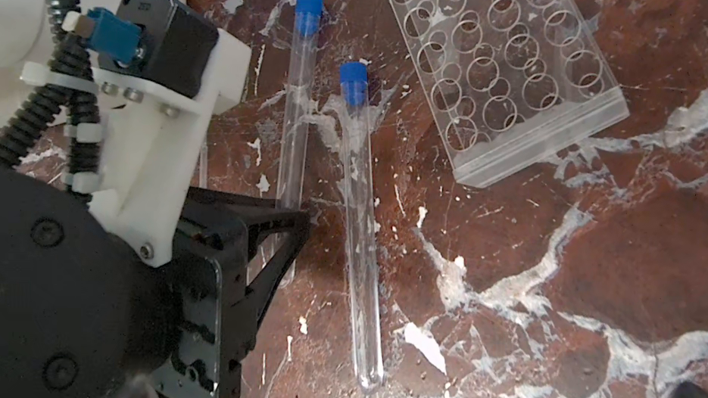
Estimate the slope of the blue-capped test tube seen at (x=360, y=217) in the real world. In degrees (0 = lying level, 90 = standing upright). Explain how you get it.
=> Ends: upper (x=352, y=61); lower (x=368, y=392)
Axis, lower to upper (right, down, forward): x=-0.06, y=-1.00, z=0.08
Up: x=-0.52, y=-0.04, z=-0.85
Result: 0 degrees.
